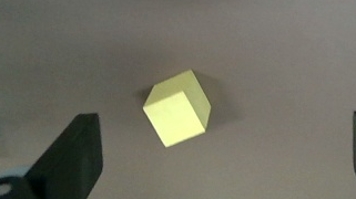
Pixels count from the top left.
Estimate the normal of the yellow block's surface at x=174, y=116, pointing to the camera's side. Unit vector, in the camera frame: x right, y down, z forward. [-0.21, 0.50, -0.84]
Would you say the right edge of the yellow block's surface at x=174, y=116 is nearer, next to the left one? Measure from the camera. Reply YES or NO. YES
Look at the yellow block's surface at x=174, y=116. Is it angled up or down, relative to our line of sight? Down
